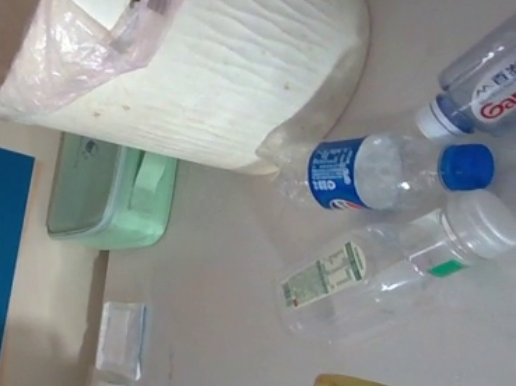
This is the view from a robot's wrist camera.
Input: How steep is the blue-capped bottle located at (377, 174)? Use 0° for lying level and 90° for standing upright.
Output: 16°
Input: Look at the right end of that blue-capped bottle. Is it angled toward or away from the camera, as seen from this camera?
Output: toward
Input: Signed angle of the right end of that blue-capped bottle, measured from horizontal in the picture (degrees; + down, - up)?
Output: -2
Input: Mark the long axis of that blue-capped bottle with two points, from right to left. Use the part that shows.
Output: (494, 170) and (278, 177)
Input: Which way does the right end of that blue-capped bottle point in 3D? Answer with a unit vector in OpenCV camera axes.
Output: x=0.84, y=-0.01, z=-0.55
